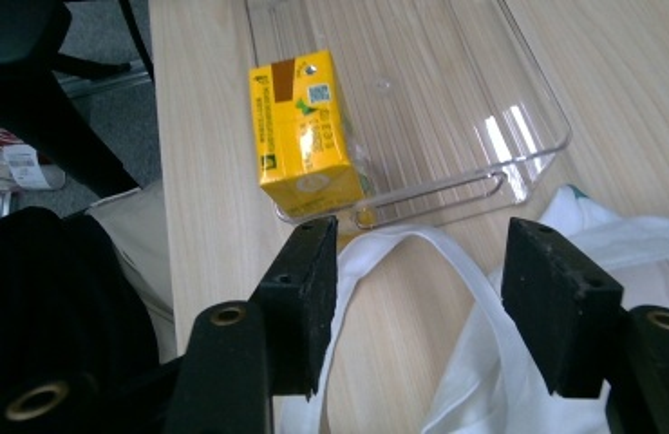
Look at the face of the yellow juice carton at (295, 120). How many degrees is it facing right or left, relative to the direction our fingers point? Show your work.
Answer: Normal (right, down, forward): [-0.23, -0.33, -0.91]
Fingers: [0.11, -0.31, 0.94]
Result: Left by 9 deg.
